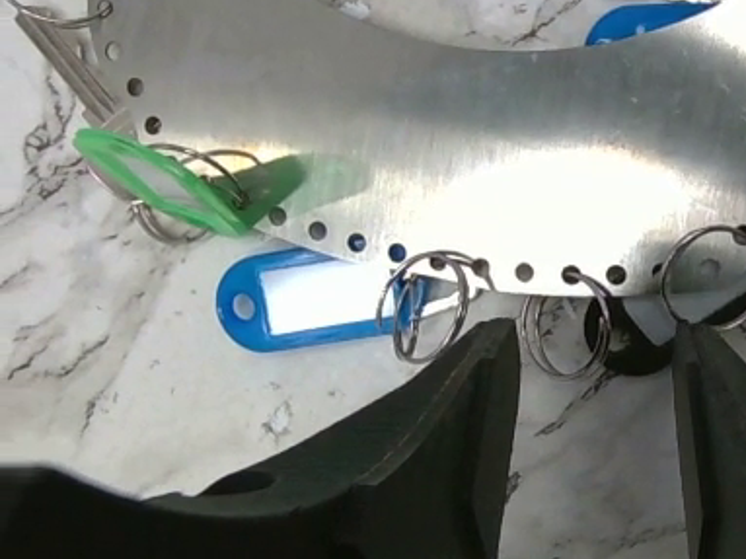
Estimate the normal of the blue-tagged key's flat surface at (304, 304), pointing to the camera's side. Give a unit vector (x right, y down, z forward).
x=-0.40, y=0.05, z=-0.92

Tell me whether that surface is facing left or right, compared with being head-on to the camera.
left

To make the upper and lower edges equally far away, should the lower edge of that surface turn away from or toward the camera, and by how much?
turn it 5 deg toward the camera

